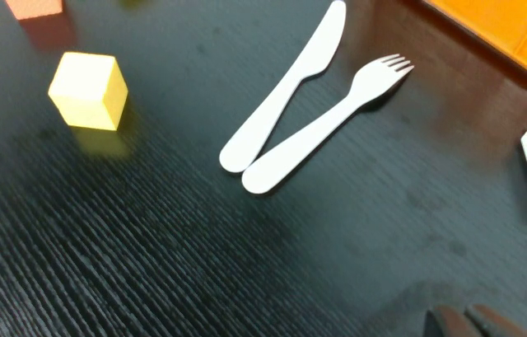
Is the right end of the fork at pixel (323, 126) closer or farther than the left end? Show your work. Ends: right (406, 56); left (247, 190)
Axis, left to right (right, down, forward): (0.73, -0.60, 0.33)
Result: farther
